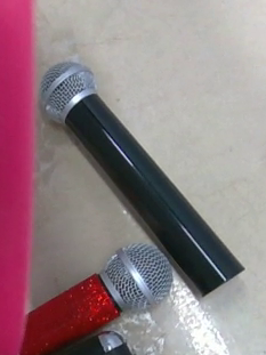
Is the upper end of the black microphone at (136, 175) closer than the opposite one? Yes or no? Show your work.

Ends: upper (49, 69); lower (223, 283)
Axis, lower to upper (right, down, forward): [-0.60, -0.75, 0.28]
Result: No.

